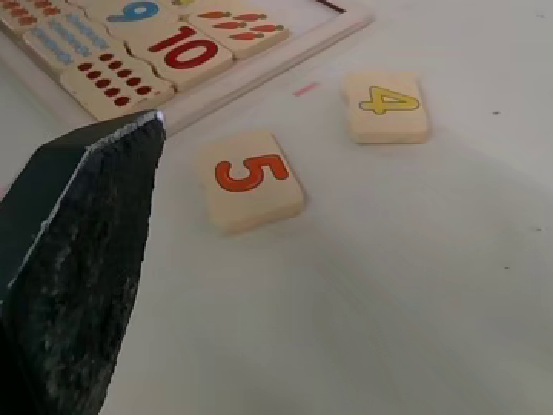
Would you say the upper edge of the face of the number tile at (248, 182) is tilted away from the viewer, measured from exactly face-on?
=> yes
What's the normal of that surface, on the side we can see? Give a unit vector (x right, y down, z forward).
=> [-0.07, -0.67, -0.74]
